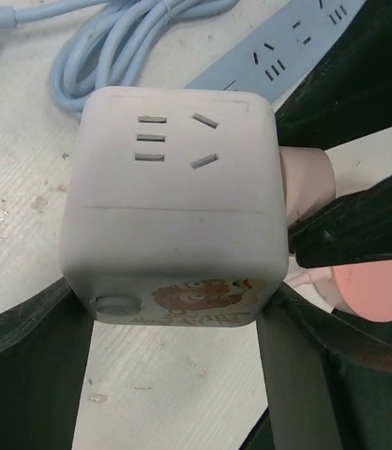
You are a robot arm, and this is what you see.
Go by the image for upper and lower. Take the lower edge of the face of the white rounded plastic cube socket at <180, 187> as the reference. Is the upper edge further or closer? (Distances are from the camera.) Further.
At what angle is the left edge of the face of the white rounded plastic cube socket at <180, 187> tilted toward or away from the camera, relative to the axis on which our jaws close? 4 degrees toward the camera.
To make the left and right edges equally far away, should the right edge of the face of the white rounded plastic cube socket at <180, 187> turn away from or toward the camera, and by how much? Turn it 3 degrees toward the camera.
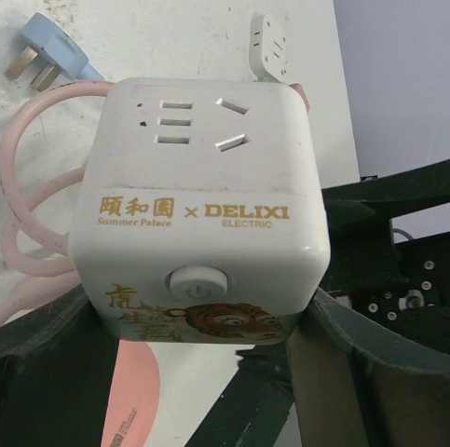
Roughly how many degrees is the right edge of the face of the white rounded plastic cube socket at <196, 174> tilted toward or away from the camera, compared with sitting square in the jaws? 2 degrees away from the camera.
